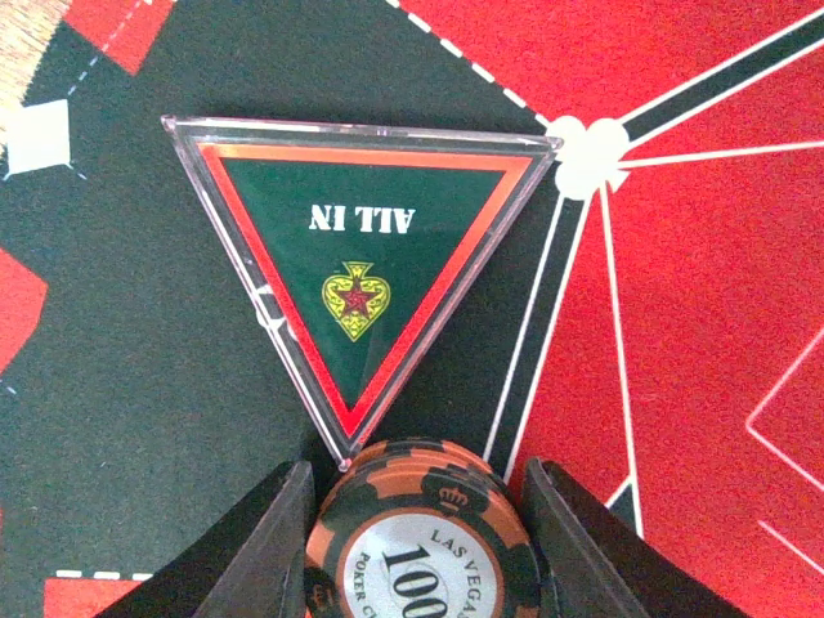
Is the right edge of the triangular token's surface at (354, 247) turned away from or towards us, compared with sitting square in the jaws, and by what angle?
0°
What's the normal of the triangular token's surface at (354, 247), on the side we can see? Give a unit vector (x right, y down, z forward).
[-0.01, 0.03, -1.00]
